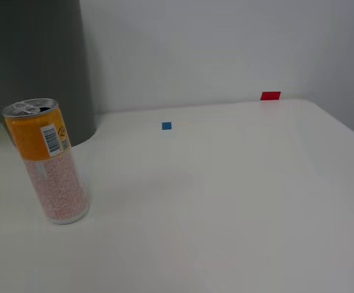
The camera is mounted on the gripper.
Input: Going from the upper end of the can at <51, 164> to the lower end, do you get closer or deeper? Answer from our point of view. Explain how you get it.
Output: Ends: lower <72, 222>; upper <28, 99>
Axis, upper to lower (right, down, forward): (0.05, 0.90, 0.43)
Result: deeper
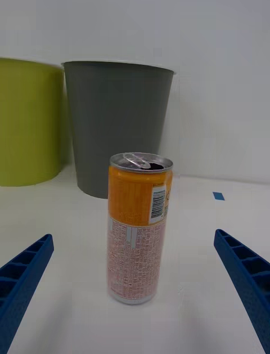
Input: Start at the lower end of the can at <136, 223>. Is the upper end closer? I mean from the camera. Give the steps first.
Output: Ends: upper <140, 152>; lower <131, 304>
Axis, lower to upper (right, down, forward): (0.05, -0.94, -0.34)
Result: yep
